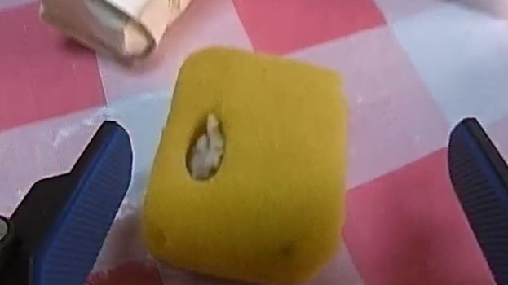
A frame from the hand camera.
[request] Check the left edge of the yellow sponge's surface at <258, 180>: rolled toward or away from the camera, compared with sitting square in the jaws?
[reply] Toward the camera
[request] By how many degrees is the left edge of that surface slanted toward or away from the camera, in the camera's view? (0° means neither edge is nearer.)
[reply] Toward the camera by 6°
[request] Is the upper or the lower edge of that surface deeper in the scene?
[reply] The upper edge
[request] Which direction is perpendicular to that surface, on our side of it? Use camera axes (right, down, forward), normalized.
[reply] x=0.10, y=-0.34, z=-0.93
